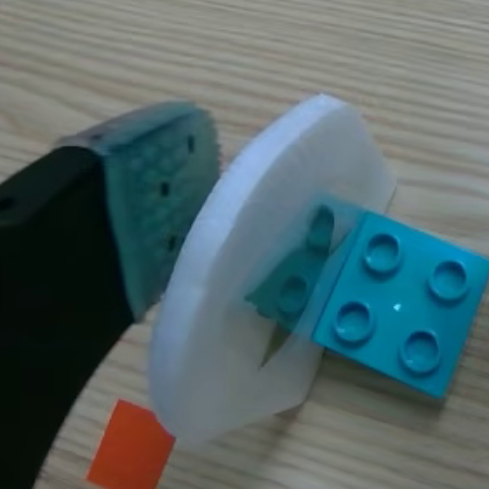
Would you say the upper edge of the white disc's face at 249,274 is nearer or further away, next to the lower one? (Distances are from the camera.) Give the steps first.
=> Normal (right, down, forward): [0.81, 0.39, -0.45]
Result: nearer
